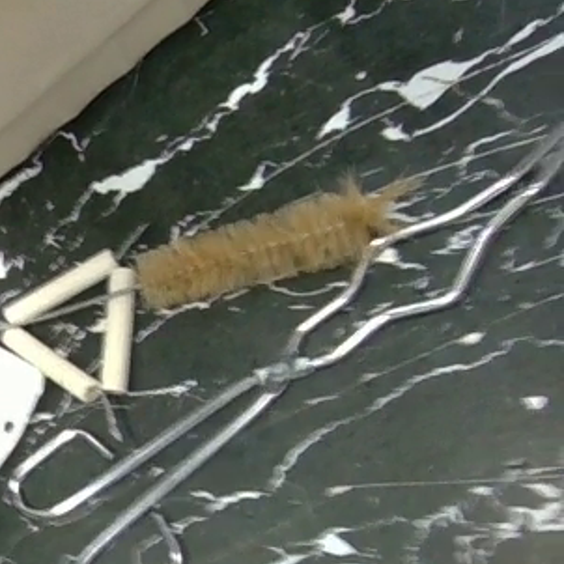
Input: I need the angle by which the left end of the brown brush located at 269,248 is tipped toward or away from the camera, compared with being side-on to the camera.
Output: 6 degrees away
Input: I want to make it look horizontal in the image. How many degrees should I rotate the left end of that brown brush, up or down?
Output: Turn it 18 degrees up
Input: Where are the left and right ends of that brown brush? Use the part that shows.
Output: 140,290 and 421,198
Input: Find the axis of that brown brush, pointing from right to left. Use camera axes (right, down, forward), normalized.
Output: (-0.95, 0.30, 0.10)
